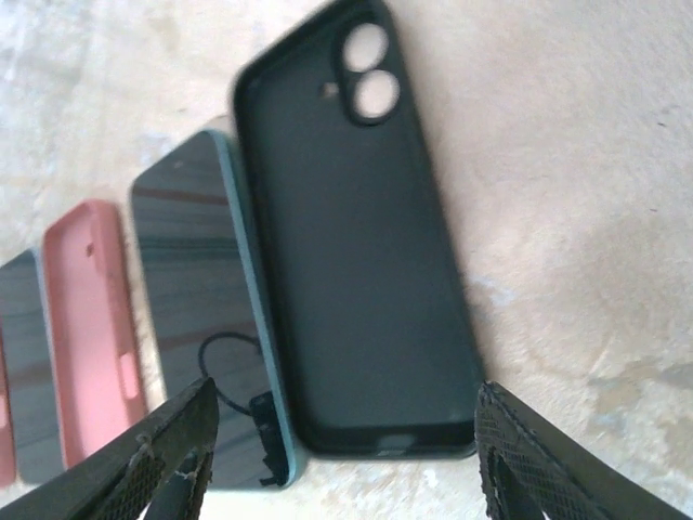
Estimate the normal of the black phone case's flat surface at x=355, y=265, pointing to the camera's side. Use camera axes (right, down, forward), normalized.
[-0.54, 0.00, -0.84]
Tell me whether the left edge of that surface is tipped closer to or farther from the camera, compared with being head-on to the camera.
Farther
